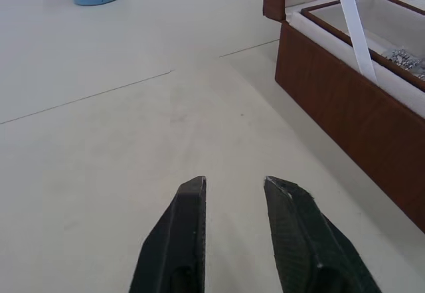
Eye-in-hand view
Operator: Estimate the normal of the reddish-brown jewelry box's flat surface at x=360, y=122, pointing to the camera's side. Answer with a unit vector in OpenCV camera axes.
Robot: (-0.93, 0.29, -0.21)
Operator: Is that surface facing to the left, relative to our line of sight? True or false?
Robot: true
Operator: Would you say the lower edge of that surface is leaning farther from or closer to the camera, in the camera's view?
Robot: farther from the camera
